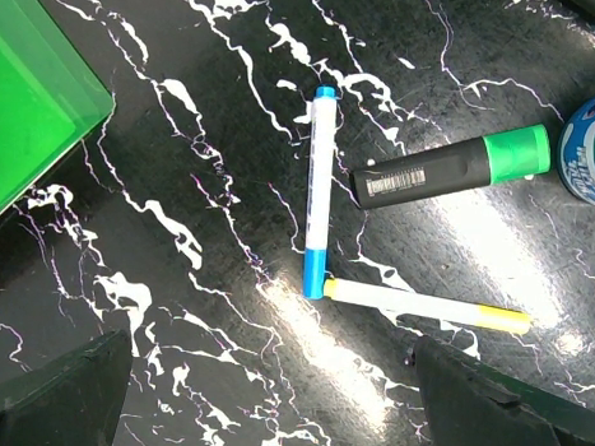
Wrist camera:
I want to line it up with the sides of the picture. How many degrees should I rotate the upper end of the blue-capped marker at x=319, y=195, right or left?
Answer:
turn it left by 4 deg
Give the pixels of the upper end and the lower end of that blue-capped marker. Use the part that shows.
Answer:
x=326, y=86 and x=313, y=298
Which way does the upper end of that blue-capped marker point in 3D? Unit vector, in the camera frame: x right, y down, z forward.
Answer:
(0.06, -1.00, -0.04)
